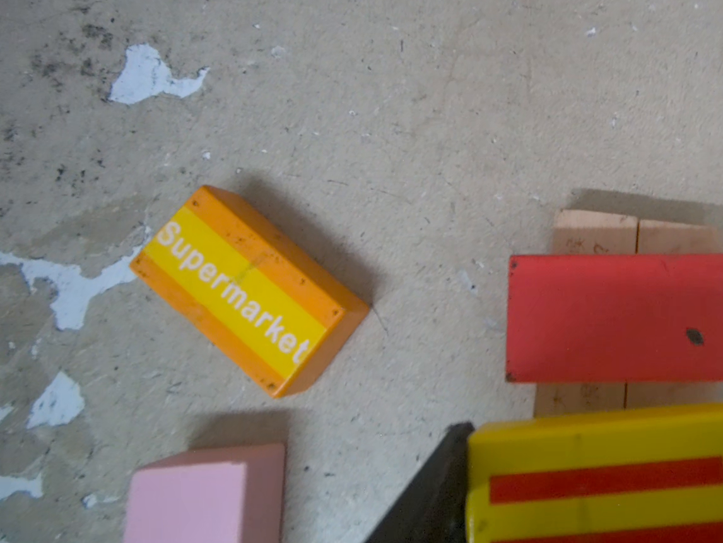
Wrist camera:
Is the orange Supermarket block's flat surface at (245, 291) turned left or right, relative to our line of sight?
left
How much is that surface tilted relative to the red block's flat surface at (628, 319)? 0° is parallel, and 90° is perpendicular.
1 degree
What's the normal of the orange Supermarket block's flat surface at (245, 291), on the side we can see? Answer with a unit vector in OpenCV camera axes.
(-0.47, -0.08, -0.88)
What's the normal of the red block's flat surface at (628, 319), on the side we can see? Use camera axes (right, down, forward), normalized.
(-0.47, -0.09, -0.88)
